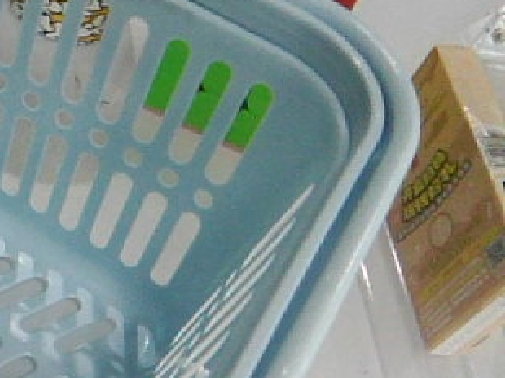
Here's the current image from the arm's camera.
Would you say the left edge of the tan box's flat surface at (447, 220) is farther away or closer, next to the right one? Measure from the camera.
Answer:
Farther away.
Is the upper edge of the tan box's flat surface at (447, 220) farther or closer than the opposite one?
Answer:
Farther.
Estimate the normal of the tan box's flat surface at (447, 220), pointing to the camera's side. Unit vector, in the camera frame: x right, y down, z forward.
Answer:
(-0.91, -0.11, -0.39)
